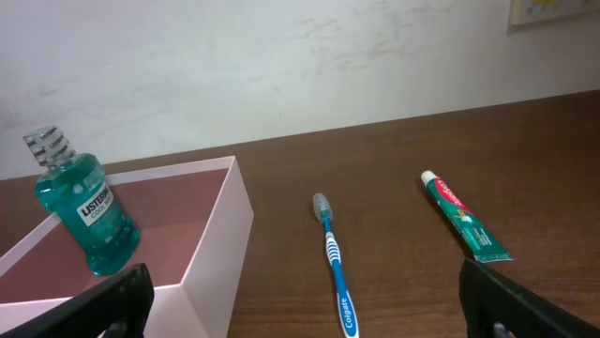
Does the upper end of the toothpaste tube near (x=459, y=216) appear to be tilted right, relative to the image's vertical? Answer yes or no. No.
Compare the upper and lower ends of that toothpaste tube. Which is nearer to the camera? The lower end.
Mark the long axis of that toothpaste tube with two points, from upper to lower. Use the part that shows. (x=423, y=172) and (x=500, y=265)
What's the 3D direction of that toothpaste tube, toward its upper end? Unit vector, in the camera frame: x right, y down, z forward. (-0.12, -0.54, 0.83)
